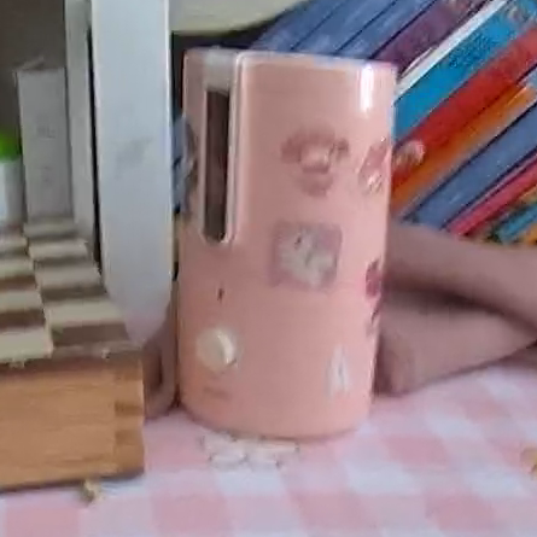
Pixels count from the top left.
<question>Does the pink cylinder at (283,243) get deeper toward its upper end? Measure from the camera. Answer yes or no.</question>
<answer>no</answer>
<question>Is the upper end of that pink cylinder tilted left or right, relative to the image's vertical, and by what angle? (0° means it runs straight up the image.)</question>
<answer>right by 5 degrees</answer>
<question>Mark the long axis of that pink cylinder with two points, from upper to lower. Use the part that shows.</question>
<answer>(297,54) and (265,436)</answer>
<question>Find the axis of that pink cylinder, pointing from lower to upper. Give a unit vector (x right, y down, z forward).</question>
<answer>x=0.09, y=-0.96, z=-0.25</answer>
